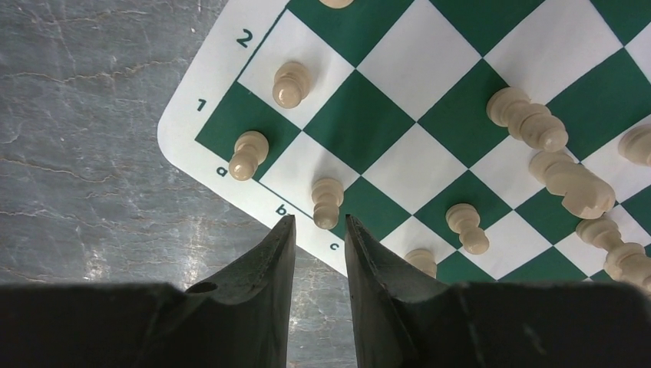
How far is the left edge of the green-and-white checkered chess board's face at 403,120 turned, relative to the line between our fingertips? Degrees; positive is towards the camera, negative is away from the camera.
-3
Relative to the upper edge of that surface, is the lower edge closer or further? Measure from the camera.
Further
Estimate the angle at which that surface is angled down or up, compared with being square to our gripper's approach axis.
Up by 20 degrees
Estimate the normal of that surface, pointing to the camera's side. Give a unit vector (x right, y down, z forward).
[-0.04, 0.51, -0.86]
